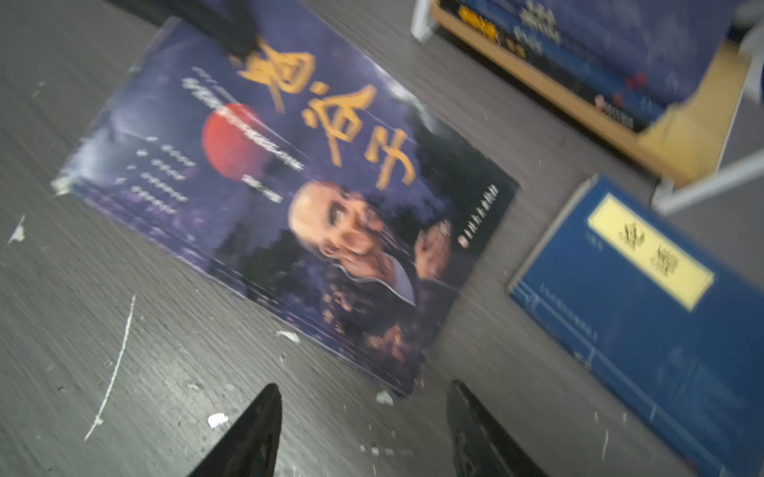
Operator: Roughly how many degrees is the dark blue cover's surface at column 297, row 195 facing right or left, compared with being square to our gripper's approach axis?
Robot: Right by 13°.
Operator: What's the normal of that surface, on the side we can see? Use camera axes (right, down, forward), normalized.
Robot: (0.28, -0.02, -0.96)
